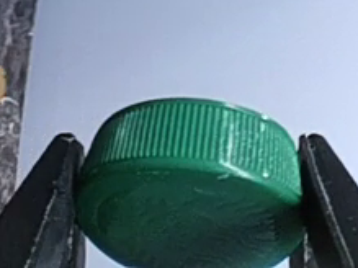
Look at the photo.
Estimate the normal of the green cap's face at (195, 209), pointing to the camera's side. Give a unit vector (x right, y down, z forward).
x=-0.10, y=0.73, z=-0.68
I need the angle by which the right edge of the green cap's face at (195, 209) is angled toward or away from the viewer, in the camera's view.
8 degrees toward
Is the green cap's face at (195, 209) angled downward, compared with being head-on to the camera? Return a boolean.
true
